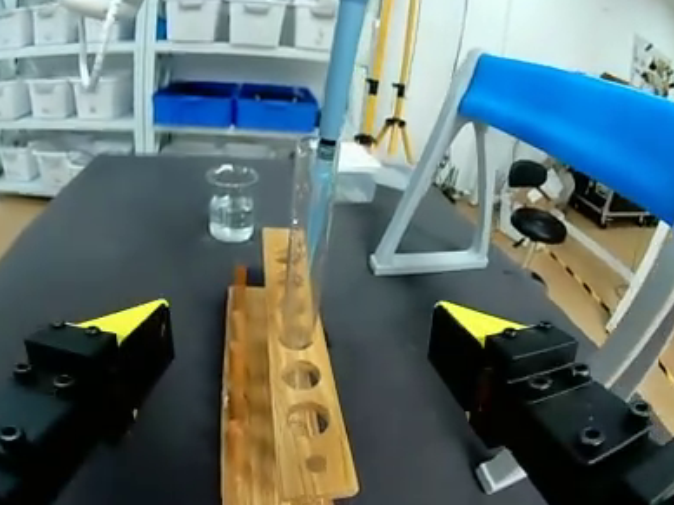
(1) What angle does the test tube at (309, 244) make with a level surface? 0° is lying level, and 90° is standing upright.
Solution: 86 deg
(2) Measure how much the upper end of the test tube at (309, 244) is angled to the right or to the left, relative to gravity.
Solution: 0 deg
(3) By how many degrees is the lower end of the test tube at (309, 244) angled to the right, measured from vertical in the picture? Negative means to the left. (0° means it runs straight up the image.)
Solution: -7
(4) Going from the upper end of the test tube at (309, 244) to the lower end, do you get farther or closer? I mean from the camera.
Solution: farther
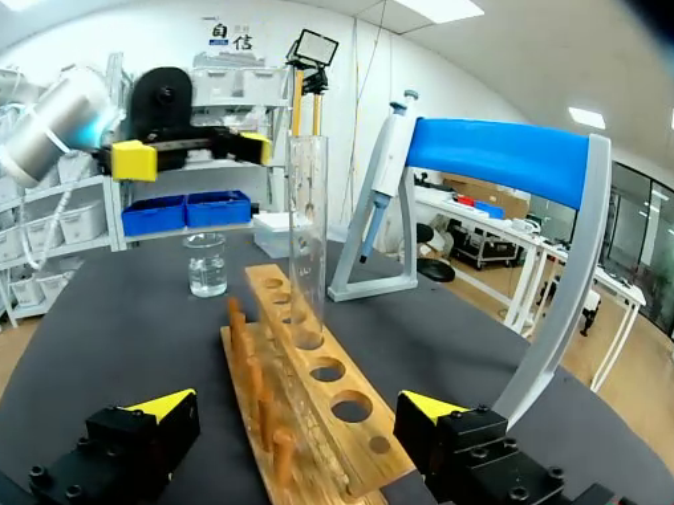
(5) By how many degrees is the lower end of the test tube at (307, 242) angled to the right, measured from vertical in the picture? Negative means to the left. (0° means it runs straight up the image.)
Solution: 0
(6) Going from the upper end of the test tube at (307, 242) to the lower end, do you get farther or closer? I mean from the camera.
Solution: farther
